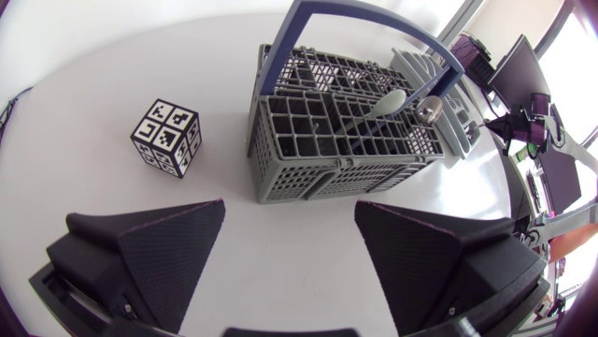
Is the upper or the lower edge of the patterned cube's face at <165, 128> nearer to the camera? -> The lower edge.
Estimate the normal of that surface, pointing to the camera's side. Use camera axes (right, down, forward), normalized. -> (0.31, -0.41, -0.86)
